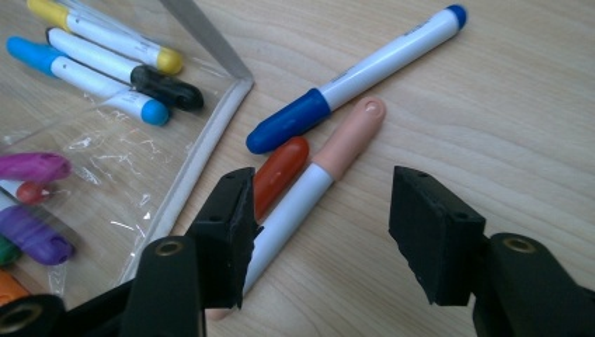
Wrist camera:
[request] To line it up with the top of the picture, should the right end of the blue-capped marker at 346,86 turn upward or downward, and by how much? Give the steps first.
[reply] Ends: right 465,11; left 248,147
Result: turn it downward by 32°
